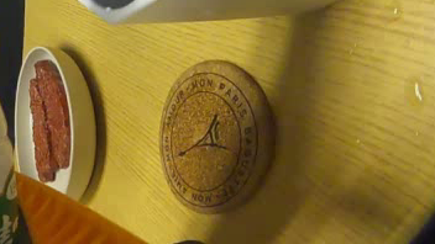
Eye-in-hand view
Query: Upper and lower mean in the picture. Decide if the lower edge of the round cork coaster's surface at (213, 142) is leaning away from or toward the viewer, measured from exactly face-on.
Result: away
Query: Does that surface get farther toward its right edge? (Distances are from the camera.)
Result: no
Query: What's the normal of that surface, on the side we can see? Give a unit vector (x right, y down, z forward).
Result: [-0.73, 0.10, -0.67]
